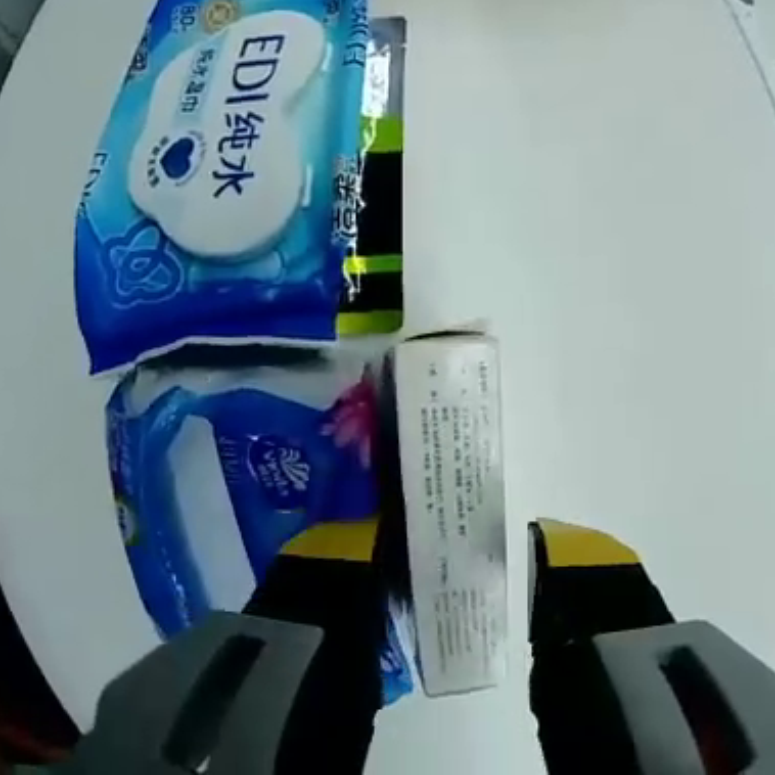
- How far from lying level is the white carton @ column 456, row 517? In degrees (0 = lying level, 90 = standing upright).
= 1 degree
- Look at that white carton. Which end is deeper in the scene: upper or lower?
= The lower end
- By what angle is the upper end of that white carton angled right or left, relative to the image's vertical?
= Left by 4 degrees
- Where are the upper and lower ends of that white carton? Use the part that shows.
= column 444, row 335 and column 470, row 694
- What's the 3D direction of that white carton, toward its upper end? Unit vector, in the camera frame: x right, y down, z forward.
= [-0.07, -0.99, -0.09]
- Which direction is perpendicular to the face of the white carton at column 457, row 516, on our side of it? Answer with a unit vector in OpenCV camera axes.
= [0.06, 0.09, -0.99]
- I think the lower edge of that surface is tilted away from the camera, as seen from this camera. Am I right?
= Yep
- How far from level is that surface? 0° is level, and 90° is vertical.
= 3 degrees
